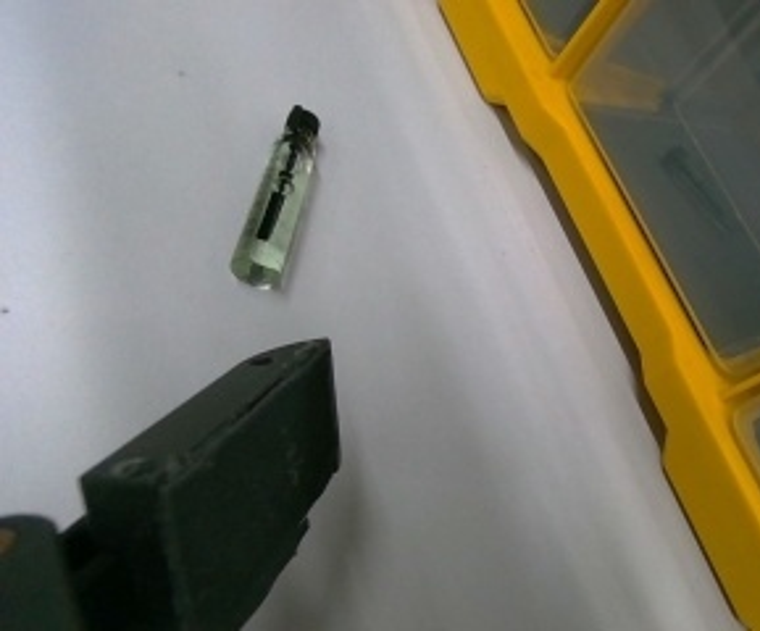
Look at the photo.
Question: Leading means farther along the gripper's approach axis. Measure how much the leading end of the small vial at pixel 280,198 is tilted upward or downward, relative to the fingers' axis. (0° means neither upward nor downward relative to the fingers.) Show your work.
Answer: Ends: upper 310,111; lower 250,285
Axis, lower to upper (right, down, forward): (0.16, -0.86, 0.49)
Fingers: (0.28, -0.31, 0.91)
Result: Up by 41 deg.

